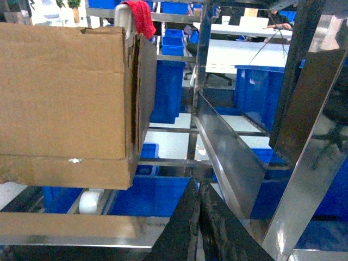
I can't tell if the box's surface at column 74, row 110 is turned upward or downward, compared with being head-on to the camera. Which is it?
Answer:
down
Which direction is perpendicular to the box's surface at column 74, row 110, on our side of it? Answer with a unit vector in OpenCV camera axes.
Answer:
[0.00, 0.33, -0.95]
